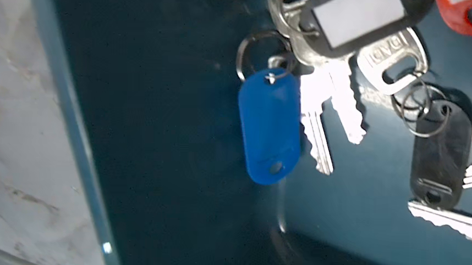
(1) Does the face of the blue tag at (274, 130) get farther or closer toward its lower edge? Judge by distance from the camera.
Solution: Farther
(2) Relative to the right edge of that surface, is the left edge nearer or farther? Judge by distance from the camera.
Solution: Nearer
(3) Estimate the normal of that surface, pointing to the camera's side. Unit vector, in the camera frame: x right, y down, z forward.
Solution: (0.38, 0.46, -0.80)
